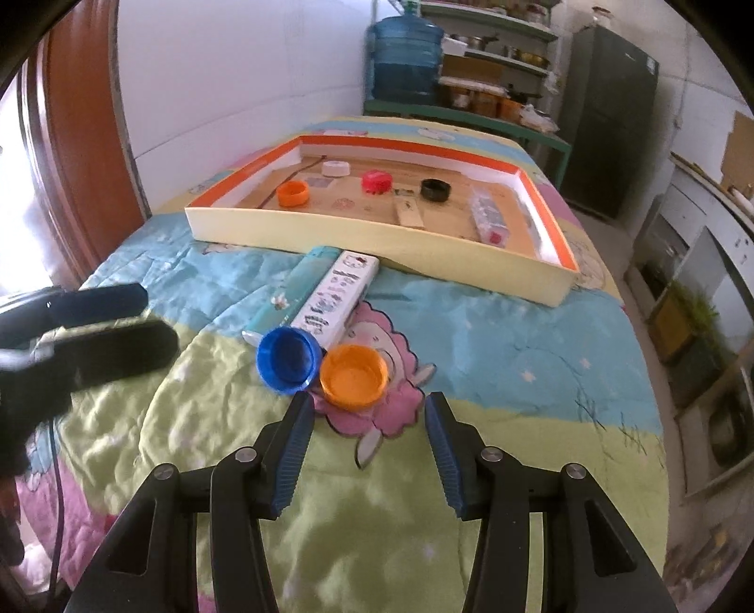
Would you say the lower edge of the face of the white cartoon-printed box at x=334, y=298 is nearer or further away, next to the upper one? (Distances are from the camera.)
Nearer

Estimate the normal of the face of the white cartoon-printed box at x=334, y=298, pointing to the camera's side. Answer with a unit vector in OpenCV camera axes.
(0.04, -0.69, -0.72)

